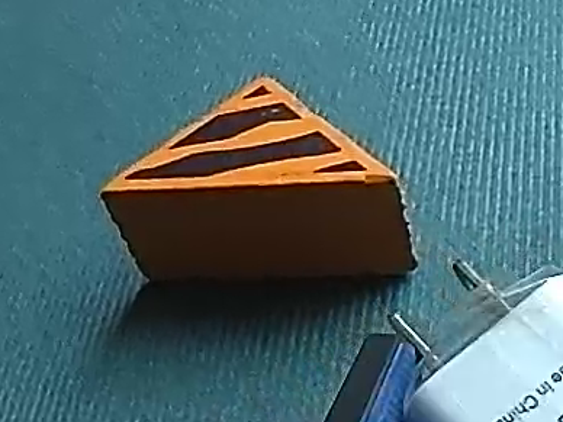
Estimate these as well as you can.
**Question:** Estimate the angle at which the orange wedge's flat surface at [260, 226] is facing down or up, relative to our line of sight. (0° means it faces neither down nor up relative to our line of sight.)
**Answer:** 52 degrees down

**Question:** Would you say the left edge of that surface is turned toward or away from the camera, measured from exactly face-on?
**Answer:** away from the camera

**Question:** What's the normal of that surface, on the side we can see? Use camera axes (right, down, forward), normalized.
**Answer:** x=-0.15, y=0.76, z=-0.63

